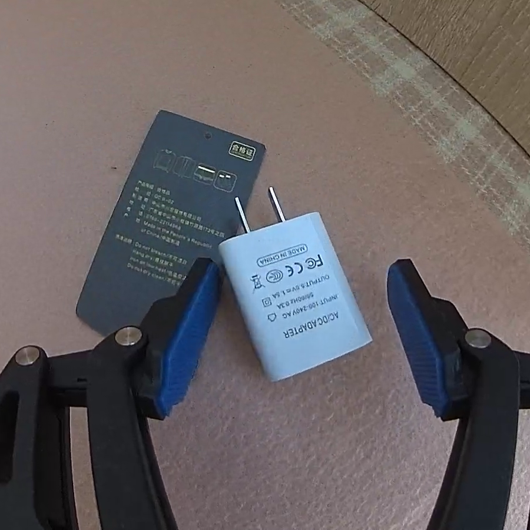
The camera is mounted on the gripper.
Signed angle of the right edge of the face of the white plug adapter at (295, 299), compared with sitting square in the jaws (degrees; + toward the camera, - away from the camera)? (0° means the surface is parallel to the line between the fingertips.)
-7
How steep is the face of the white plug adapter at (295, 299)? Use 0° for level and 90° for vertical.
3 degrees
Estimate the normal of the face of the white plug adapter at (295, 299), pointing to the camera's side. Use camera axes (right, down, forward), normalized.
[0.03, -0.20, -0.98]
